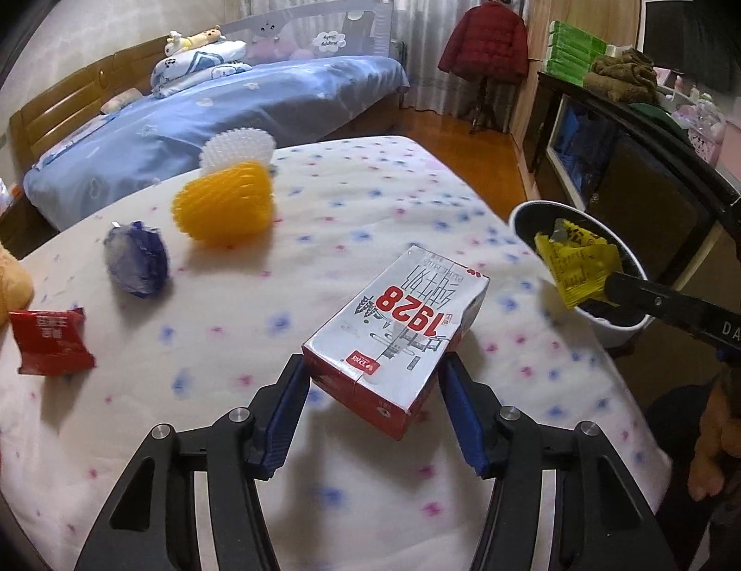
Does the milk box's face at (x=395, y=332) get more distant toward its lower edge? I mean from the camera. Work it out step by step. Normal (right, down, forward): x=0.01, y=-0.72, z=-0.69
Result: no
